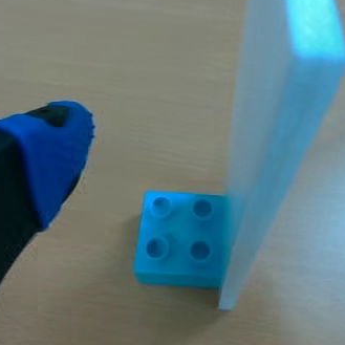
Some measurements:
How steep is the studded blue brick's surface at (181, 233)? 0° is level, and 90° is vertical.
1 degree

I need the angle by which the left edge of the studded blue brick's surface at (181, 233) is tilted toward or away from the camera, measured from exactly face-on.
0 degrees

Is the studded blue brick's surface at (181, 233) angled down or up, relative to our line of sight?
up

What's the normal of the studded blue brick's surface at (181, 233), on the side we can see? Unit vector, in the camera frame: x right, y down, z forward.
x=-0.03, y=-0.39, z=-0.92

